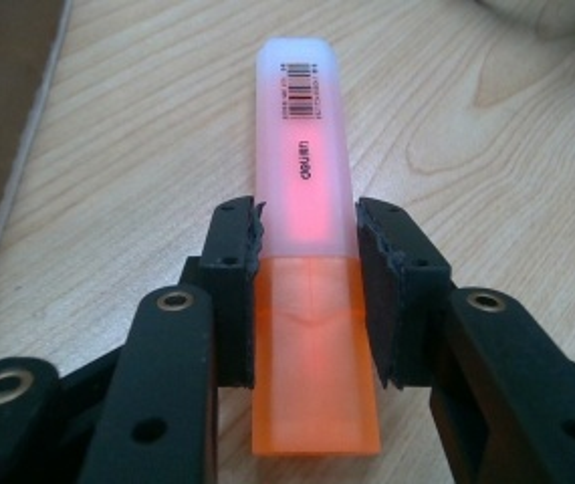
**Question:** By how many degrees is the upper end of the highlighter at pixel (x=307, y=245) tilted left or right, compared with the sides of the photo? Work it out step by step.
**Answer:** Ends: upper (x=301, y=37); lower (x=314, y=455)
Result: 2° left

